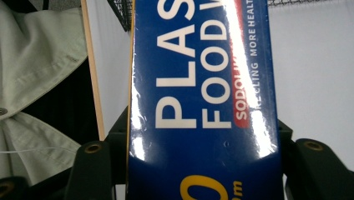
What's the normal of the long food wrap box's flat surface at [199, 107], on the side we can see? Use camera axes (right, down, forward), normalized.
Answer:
(-0.07, -0.15, -0.99)
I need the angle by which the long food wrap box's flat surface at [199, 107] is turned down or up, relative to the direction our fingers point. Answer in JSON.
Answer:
{"direction": "up", "degrees": 27}
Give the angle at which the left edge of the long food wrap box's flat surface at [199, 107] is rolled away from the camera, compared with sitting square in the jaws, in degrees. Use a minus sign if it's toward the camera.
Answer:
4
